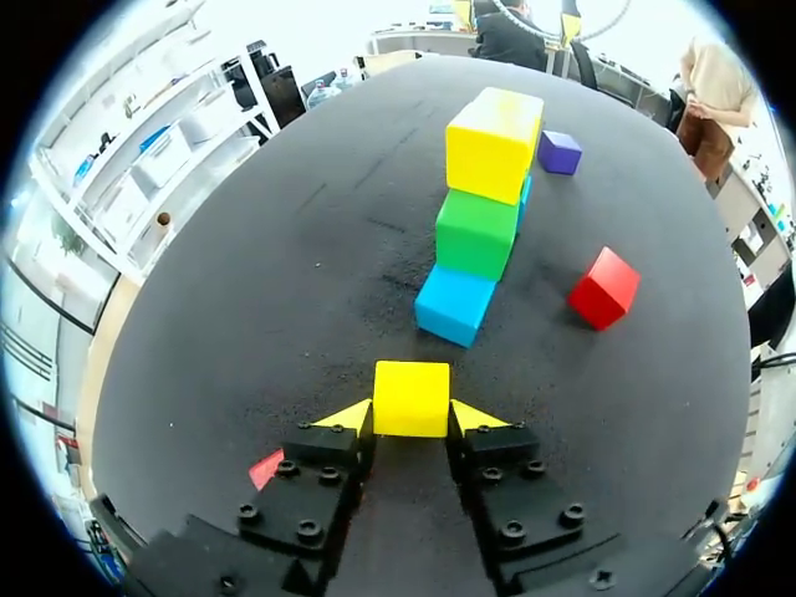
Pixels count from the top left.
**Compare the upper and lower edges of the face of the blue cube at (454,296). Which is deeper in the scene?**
upper

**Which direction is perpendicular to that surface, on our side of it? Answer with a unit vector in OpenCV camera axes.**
[-0.16, -0.35, -0.92]

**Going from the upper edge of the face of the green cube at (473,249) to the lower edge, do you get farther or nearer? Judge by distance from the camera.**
farther

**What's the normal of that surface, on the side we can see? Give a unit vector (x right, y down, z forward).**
[-0.36, 0.81, -0.46]

